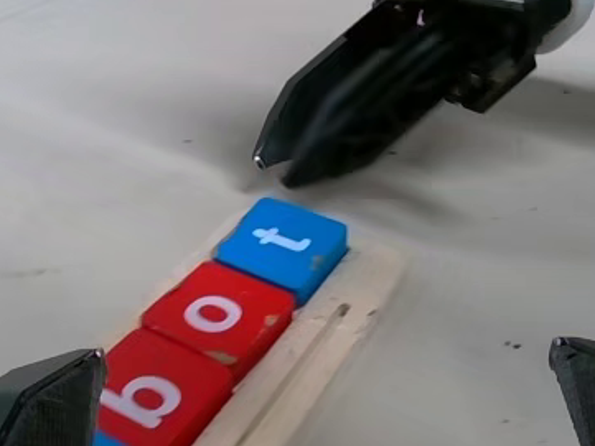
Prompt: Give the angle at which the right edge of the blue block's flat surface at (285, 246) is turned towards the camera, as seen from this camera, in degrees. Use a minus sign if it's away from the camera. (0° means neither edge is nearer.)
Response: -3

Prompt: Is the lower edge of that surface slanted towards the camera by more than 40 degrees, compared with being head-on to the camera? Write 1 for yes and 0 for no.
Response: 1

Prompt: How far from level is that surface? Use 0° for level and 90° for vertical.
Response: 4 degrees

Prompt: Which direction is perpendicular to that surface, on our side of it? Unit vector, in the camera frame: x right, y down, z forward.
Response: (0.04, -0.79, -0.61)

